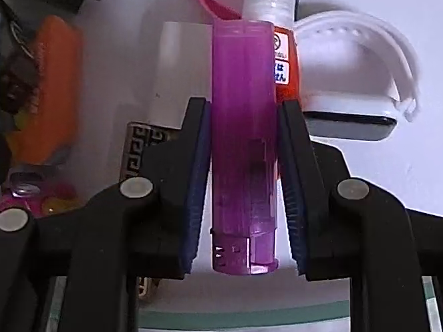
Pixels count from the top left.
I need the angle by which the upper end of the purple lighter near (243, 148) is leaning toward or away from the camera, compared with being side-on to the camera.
6 deg toward the camera
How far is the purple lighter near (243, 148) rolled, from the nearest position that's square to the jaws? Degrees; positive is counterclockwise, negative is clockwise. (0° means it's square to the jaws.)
1
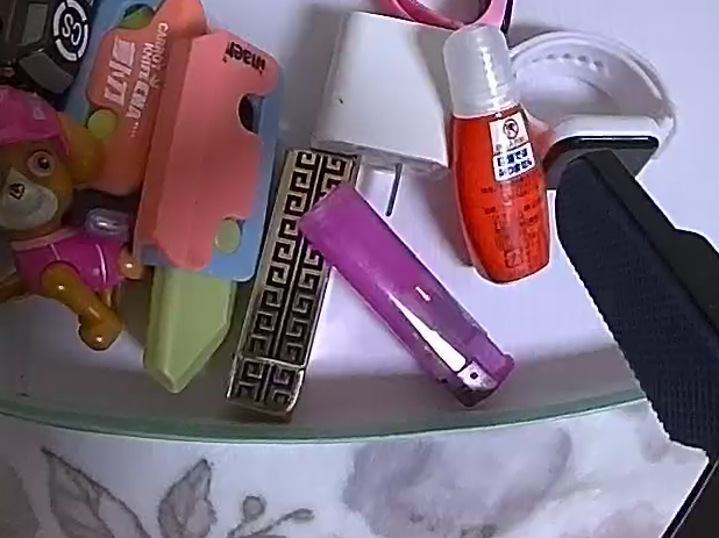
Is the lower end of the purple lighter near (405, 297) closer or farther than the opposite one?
Farther
